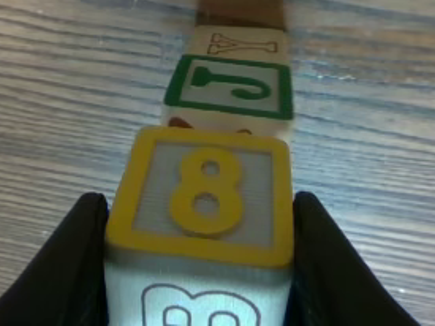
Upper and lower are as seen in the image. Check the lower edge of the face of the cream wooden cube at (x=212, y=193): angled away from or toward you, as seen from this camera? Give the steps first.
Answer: Normal (right, down, forward): x=0.07, y=-0.64, z=-0.76
Result: toward
